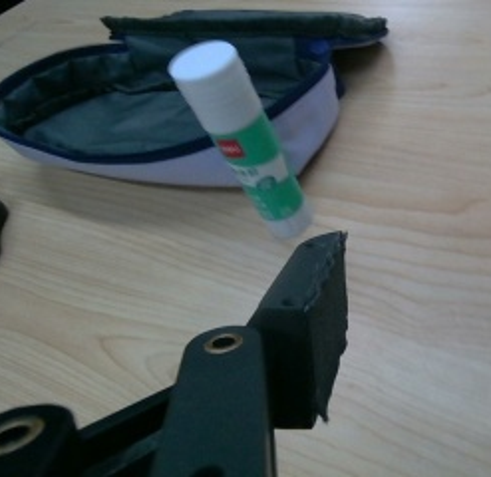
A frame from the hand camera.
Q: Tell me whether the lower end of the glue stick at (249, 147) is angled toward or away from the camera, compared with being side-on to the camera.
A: away
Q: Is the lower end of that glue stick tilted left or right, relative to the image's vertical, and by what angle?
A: 29 degrees right
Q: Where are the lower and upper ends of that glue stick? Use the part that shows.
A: (298, 234) and (193, 46)
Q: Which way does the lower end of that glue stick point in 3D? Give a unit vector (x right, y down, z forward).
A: [0.42, 0.62, 0.66]
